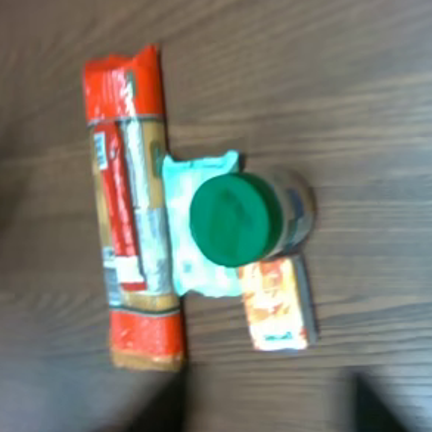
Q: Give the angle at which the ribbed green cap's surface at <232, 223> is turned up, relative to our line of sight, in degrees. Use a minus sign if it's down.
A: -11
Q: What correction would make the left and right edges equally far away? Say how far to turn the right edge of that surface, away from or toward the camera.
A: turn it away from the camera by 33 deg
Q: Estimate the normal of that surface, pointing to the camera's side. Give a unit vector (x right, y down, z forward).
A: x=-0.56, y=0.15, z=-0.81
